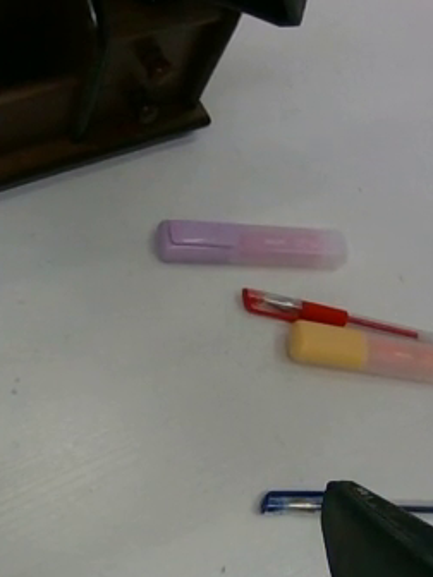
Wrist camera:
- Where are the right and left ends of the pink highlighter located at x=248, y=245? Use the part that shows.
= x=346, y=252 and x=153, y=239
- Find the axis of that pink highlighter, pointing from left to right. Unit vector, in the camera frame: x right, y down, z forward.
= x=0.90, y=0.04, z=0.43
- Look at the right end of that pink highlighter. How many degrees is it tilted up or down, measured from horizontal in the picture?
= 4 degrees down
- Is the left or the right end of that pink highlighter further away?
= Right
